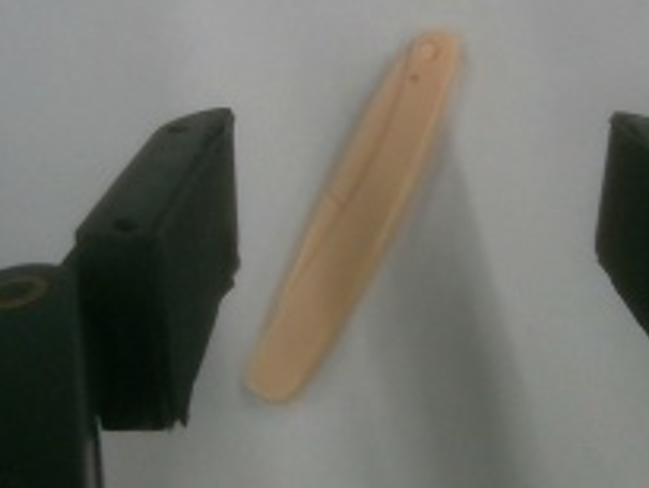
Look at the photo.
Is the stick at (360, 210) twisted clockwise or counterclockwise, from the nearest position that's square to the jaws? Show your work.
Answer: Ends: upper (446, 31); lower (268, 401)
Axis, lower to upper (right, down, forward): [0.44, -0.90, 0.06]
Fingers: [0.04, -0.48, 0.88]
Result: Clockwise.
